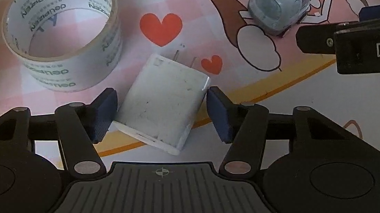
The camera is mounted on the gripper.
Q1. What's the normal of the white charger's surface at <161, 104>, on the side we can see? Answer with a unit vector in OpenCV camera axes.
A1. (0.17, -0.28, -0.95)

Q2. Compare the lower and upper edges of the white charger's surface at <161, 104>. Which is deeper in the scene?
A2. upper

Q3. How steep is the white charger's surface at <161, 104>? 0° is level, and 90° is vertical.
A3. 3 degrees

